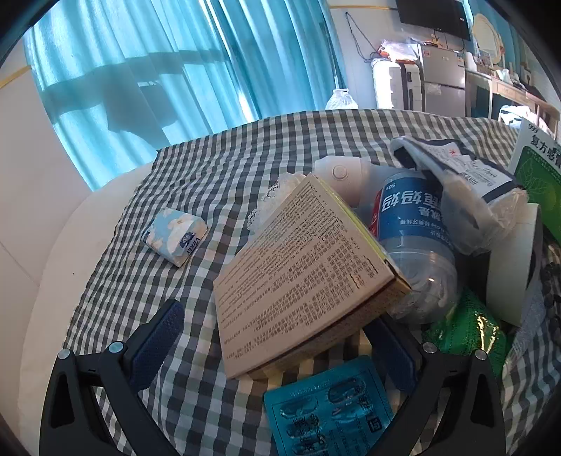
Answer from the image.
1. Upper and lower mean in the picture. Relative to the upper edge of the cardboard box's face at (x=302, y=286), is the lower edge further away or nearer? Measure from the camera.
Nearer.
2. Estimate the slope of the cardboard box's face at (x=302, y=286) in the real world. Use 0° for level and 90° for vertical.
31 degrees.
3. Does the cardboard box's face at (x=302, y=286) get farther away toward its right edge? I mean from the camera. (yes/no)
No.
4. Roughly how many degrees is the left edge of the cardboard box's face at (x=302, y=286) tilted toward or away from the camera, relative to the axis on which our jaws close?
48 degrees away from the camera.
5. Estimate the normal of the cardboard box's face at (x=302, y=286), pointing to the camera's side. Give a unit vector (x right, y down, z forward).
(-0.71, -0.39, -0.59)
